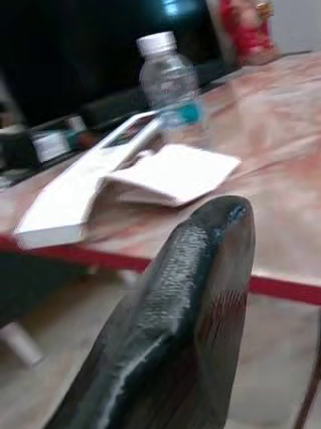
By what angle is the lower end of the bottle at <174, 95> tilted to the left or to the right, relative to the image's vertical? 18 degrees to the right
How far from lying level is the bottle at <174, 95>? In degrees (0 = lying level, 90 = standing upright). 78 degrees
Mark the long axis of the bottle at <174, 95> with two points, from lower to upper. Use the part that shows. <193, 151> and <154, 34>
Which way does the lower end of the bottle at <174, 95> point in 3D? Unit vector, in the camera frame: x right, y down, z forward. [0.32, 0.93, 0.20]
